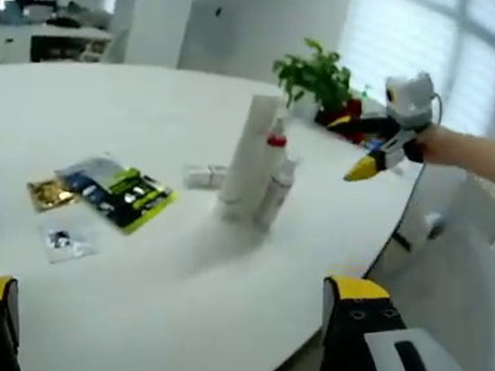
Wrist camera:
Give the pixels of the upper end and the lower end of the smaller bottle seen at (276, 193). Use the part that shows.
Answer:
(290, 159) and (259, 227)
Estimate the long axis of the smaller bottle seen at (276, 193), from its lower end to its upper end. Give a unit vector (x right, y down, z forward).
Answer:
[0.32, -0.83, -0.46]
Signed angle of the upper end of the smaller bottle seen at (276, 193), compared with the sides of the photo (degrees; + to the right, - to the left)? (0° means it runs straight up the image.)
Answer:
24
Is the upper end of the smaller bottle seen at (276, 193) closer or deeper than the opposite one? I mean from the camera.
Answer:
Closer.
